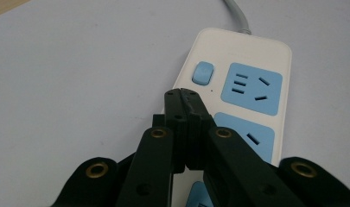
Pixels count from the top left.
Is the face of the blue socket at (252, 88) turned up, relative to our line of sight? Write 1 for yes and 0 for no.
1

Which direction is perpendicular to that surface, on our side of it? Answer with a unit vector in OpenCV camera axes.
(-0.02, -0.51, -0.86)

